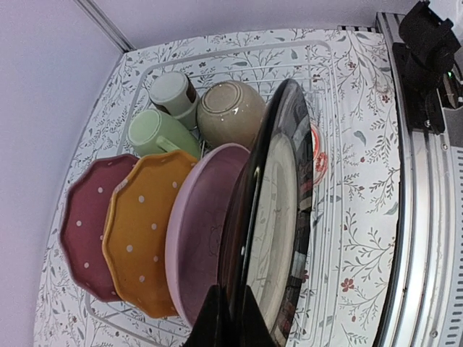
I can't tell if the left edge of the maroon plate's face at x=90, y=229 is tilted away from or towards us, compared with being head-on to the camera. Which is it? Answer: Towards
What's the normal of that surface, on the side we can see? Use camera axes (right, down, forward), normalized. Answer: [0.90, -0.03, -0.44]
